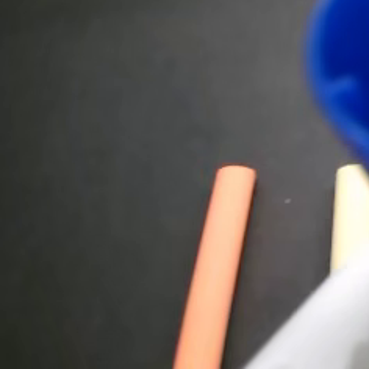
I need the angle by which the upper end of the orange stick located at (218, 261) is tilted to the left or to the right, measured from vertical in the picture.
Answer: 12° right
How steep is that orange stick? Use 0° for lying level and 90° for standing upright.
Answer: 1°
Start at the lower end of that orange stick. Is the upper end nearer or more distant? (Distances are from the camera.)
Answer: more distant
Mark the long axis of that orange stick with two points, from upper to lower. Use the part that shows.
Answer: (239, 166) and (195, 368)
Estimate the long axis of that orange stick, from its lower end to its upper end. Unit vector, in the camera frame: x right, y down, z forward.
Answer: (0.18, -0.94, 0.29)
